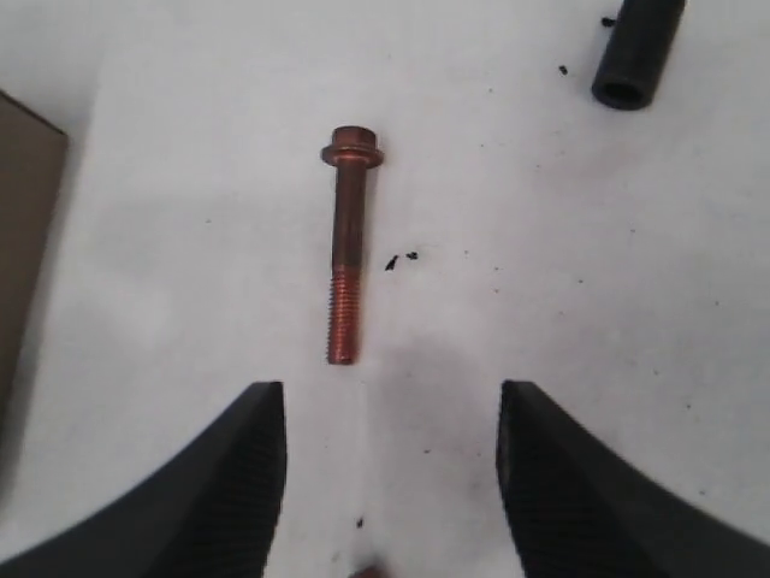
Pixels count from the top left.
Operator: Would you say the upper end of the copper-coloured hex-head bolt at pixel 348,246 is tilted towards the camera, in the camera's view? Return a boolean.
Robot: False
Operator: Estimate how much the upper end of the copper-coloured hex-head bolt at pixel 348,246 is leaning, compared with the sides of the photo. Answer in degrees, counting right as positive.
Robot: 3
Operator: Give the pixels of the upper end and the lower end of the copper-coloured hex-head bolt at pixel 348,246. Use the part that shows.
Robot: 354,126 and 342,364
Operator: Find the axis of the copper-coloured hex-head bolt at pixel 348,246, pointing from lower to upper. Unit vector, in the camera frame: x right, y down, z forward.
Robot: [0.04, -0.99, 0.12]
